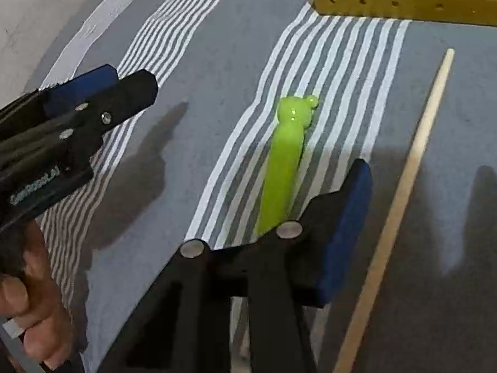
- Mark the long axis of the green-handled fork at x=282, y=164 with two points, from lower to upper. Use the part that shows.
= x=269, y=238 and x=301, y=90
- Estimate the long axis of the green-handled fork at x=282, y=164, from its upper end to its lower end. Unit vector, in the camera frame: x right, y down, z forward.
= x=-0.26, y=0.93, z=-0.27
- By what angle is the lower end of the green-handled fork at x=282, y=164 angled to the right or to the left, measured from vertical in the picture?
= 12 degrees to the left
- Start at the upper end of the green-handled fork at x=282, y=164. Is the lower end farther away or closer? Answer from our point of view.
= closer
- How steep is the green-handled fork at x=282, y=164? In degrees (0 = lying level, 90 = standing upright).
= 2 degrees
